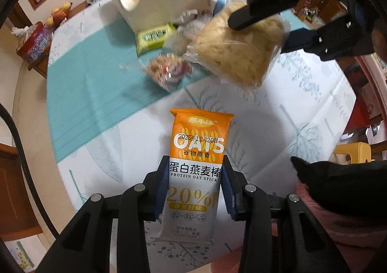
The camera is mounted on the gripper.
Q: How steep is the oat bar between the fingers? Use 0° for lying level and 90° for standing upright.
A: 5°.
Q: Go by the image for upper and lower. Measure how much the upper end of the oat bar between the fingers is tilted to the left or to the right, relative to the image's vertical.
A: 6° right.
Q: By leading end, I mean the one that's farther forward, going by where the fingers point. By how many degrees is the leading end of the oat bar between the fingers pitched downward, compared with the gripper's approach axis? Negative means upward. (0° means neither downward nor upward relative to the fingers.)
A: -65
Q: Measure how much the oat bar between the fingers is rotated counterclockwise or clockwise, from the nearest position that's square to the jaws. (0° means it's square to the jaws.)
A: 6° CW.
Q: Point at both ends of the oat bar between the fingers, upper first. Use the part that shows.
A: (199, 109) and (186, 245)
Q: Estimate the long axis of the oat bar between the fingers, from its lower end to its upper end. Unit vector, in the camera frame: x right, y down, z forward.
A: x=0.09, y=-0.99, z=0.08
